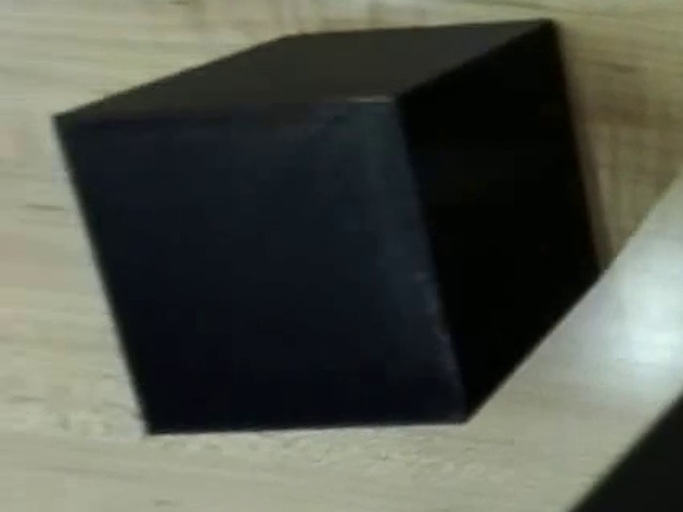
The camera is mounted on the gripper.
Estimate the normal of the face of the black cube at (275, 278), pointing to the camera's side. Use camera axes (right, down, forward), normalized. x=-0.51, y=0.35, z=-0.79
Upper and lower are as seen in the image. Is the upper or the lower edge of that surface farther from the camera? Lower
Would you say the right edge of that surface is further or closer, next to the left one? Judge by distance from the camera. Closer
